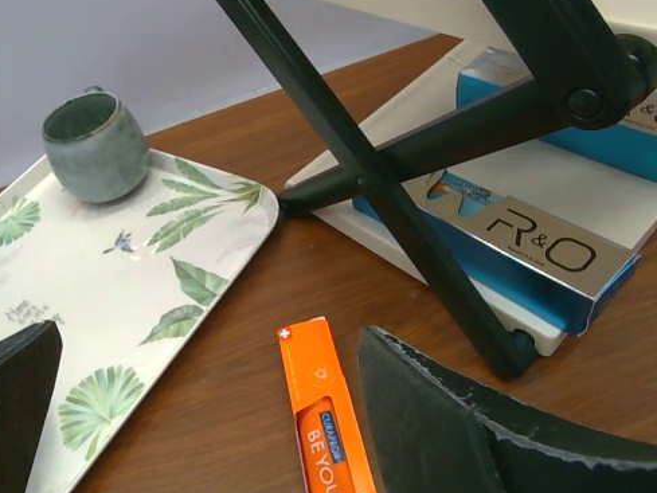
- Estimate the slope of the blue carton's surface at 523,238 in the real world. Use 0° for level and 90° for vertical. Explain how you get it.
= Normal (right, down, forward): x=-0.09, y=-0.65, z=-0.75
Up: x=-0.08, y=-0.63, z=-0.78
Result: 2°
